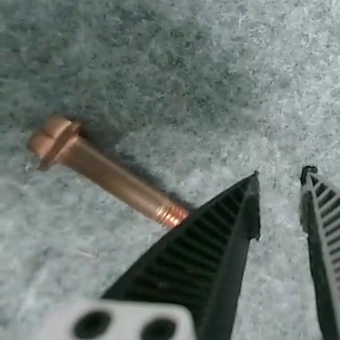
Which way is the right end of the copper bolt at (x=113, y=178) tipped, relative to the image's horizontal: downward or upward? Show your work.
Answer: Ends: right (x=181, y=223); left (x=38, y=127)
Result: Down
